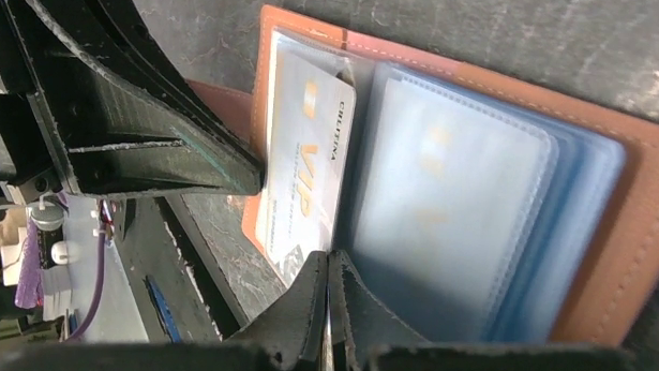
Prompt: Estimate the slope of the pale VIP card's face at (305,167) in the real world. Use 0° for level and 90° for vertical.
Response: 6°

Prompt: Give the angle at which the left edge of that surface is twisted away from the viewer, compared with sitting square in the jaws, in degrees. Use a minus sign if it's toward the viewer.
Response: 58

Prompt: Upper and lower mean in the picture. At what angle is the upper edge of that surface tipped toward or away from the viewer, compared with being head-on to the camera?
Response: toward the viewer by 5°

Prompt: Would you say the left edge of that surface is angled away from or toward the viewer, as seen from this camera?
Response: away from the viewer

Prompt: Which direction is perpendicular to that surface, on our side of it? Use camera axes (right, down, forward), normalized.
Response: (-0.86, 0.06, -0.51)

